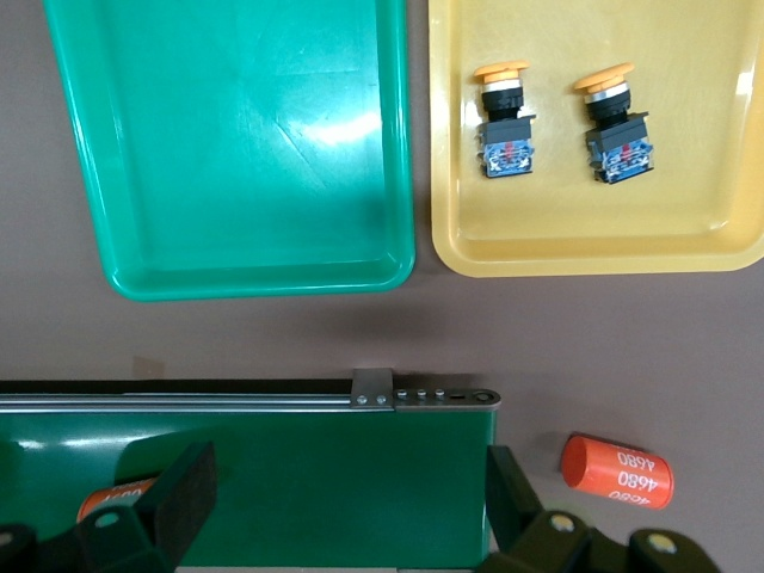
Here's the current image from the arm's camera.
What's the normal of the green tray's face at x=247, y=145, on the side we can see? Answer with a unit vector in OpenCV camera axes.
x=-0.04, y=0.26, z=-0.96
